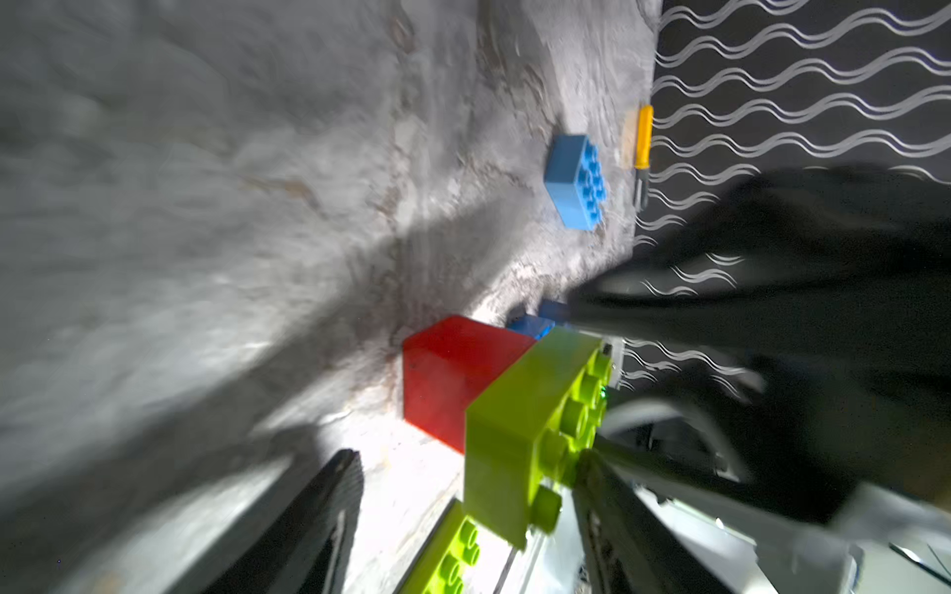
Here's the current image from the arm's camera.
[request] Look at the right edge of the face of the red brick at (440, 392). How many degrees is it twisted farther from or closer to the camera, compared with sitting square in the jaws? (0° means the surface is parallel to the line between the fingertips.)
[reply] Closer by 31 degrees
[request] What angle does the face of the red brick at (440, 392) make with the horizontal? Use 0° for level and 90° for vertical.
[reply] 88 degrees
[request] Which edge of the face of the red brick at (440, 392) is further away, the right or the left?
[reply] Left
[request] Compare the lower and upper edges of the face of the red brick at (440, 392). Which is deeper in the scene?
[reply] Lower
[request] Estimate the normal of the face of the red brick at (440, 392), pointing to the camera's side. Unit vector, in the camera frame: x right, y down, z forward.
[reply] [-0.50, 0.25, -0.83]
